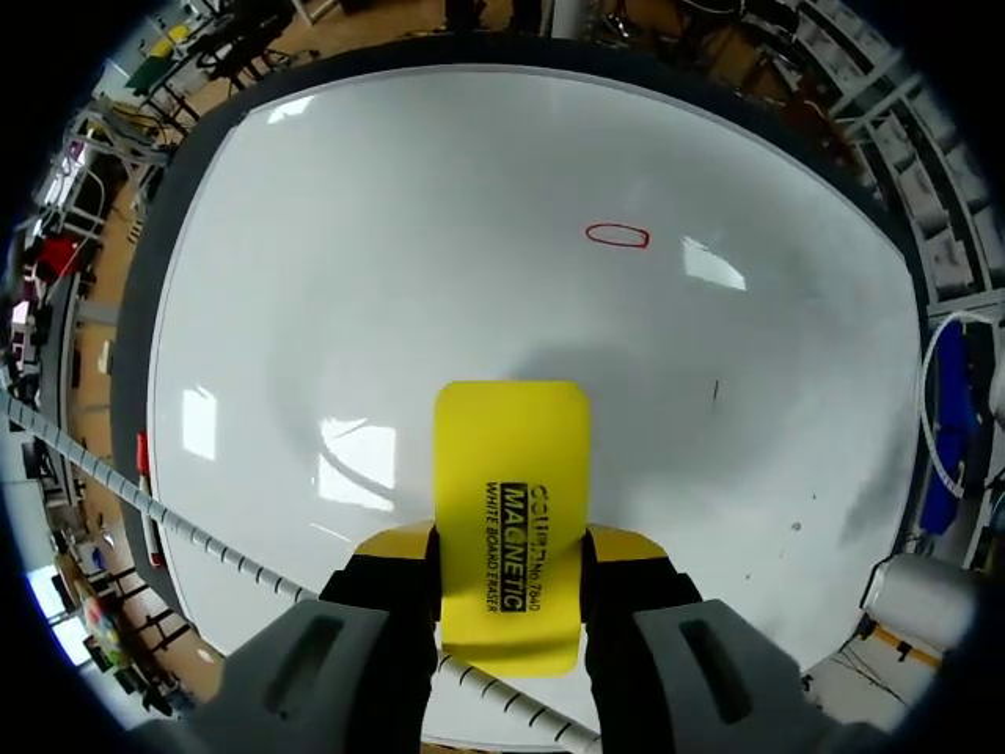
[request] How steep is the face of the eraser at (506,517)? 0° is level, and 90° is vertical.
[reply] 10 deg
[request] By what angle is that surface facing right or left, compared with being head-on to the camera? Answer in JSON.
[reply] {"direction": "right", "degrees": 1}
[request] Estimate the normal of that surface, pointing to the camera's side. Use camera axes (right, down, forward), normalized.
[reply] [0.00, -0.23, -0.97]
